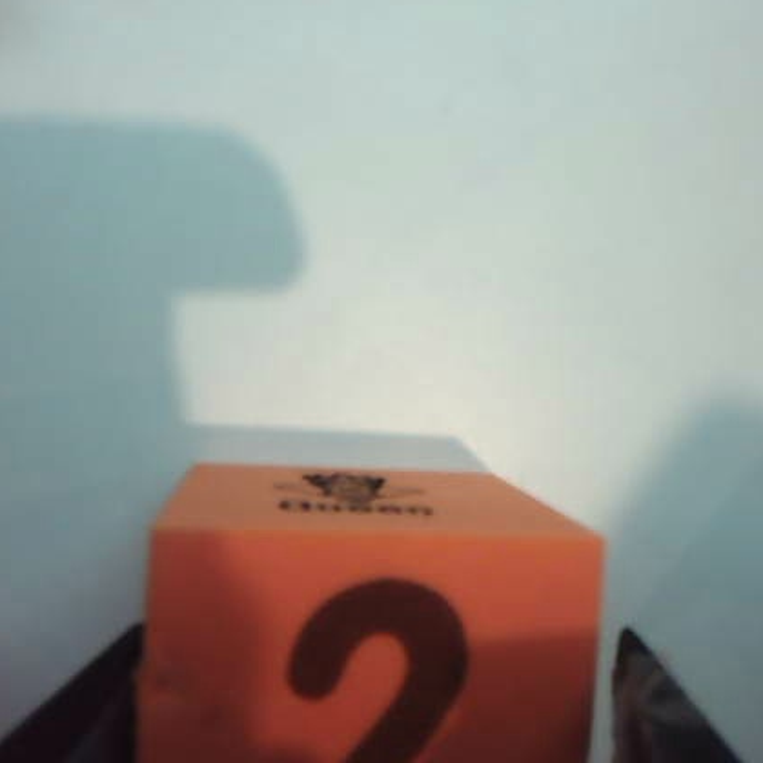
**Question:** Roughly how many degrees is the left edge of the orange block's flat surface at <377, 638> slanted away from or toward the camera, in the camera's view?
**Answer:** toward by 8°

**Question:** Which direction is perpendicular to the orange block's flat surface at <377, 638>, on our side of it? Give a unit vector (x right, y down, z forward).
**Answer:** [0.13, 0.02, -0.99]

